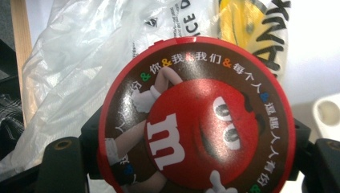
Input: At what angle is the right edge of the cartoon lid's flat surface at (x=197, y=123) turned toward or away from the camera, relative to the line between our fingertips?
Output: away by 1°
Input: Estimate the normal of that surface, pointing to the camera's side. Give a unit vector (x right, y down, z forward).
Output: (0.02, -0.09, -1.00)
